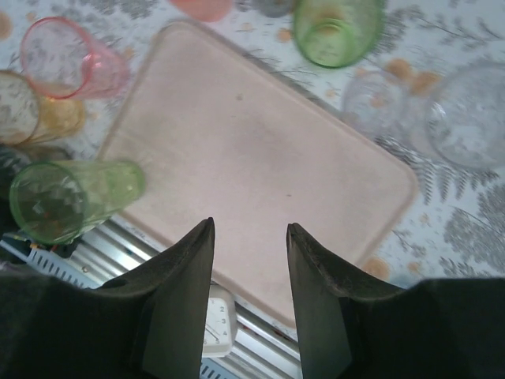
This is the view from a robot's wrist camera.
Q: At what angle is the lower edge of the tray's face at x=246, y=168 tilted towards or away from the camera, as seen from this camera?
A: 6° away from the camera
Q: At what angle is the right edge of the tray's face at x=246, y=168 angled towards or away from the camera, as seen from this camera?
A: 9° towards the camera
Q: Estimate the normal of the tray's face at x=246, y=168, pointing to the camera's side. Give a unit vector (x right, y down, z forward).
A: (-0.14, 0.17, -0.98)
